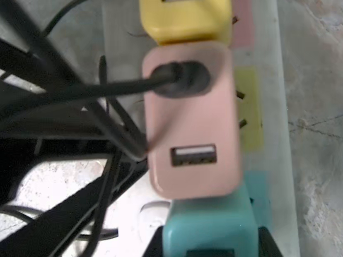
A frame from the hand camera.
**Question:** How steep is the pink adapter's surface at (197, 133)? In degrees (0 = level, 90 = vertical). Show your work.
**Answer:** Normal (right, down, forward): (-0.08, 0.10, -0.99)
Up: (-0.09, 0.11, -0.99)
Result: 1°

